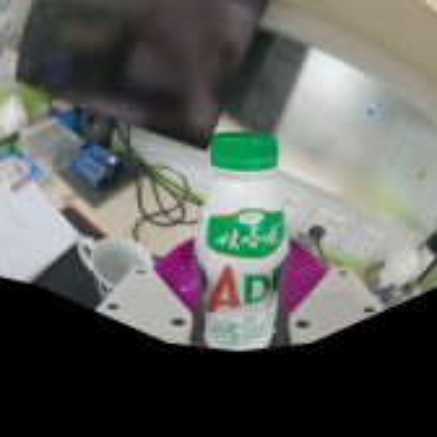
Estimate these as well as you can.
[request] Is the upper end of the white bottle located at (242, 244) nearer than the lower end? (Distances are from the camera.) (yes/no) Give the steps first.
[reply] Ends: upper (248, 133); lower (235, 349)
Axis, lower to upper (right, down, forward): (0.04, -0.96, -0.27)
Result: yes
